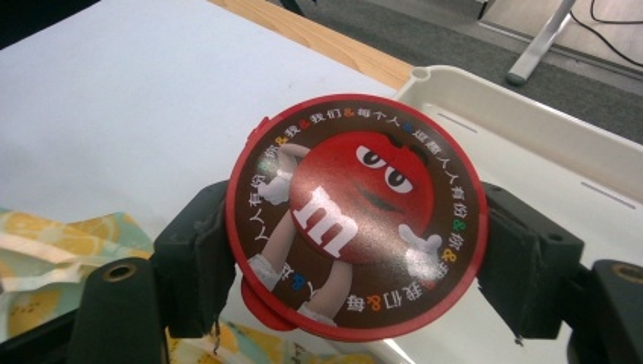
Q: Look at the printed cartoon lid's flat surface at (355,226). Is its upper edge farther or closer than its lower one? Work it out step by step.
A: Normal (right, down, forward): (0.02, -0.36, -0.93)
Result: farther
